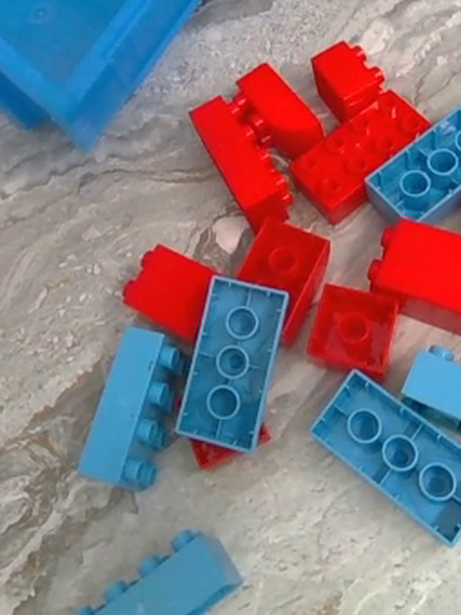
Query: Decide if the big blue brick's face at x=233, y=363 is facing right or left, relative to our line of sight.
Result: Left
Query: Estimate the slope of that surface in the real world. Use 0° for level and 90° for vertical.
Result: 12°
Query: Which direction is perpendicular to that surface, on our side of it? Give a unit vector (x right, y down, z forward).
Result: x=-0.21, y=-0.11, z=-0.97
